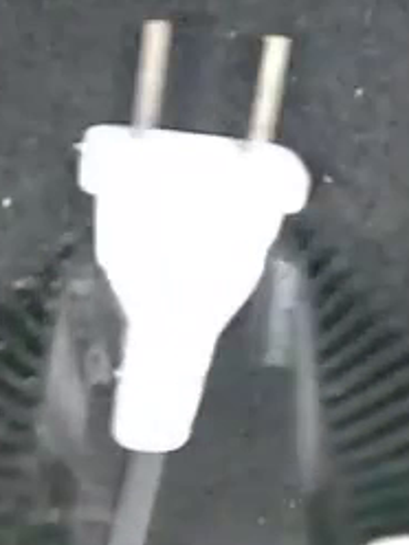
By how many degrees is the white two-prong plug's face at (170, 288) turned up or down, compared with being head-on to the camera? down by 26°
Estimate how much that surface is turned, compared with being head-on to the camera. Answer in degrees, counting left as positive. -1
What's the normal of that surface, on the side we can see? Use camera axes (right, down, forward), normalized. (0.05, 0.42, -0.91)
